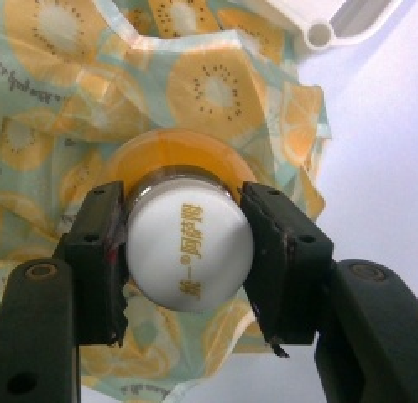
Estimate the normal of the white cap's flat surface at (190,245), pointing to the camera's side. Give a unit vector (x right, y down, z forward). [0.17, 0.16, -0.97]
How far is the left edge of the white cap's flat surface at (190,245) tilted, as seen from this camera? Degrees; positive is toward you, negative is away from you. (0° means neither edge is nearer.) 7
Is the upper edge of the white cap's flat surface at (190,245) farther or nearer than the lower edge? nearer
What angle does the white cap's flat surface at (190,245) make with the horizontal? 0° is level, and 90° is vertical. 2 degrees
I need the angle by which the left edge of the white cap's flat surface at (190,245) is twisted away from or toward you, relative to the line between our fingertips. 0 degrees
